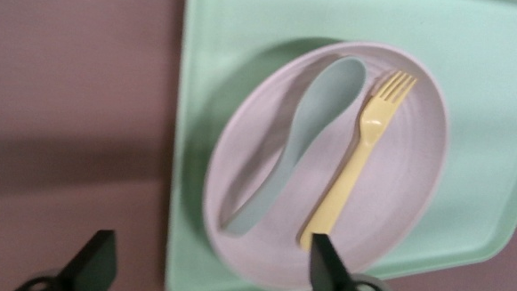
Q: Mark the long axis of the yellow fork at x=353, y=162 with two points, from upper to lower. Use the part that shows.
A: x=400, y=70 and x=308, y=251
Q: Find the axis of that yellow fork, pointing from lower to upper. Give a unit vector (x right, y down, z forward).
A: (0.39, -0.89, -0.23)
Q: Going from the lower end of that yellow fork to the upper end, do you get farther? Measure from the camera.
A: no
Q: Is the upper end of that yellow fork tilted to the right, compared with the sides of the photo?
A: yes
